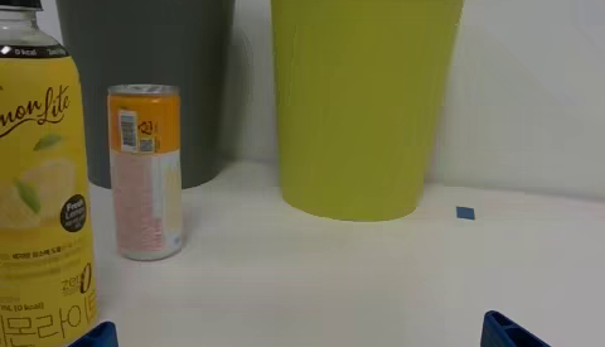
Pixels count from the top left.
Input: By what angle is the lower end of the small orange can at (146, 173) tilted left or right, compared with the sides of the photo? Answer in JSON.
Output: {"direction": "right", "degrees": 3}
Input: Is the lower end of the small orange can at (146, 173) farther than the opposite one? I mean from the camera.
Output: Yes.
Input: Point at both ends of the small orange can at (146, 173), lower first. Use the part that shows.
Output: (150, 259) and (142, 85)
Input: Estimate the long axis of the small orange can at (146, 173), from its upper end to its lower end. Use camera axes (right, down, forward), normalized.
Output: [-0.05, 0.96, 0.28]
